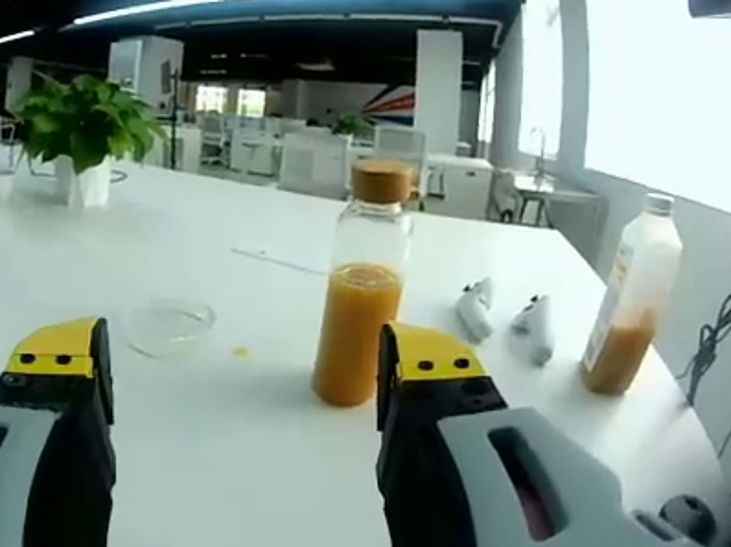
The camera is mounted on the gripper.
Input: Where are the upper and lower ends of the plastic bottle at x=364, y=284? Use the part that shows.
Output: x=381, y=159 and x=338, y=405
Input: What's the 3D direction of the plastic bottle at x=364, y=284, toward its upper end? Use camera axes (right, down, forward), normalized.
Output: (0.14, -0.94, -0.31)
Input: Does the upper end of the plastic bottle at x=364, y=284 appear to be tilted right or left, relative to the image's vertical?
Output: right
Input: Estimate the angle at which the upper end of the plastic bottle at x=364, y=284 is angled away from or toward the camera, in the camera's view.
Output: toward the camera by 22°
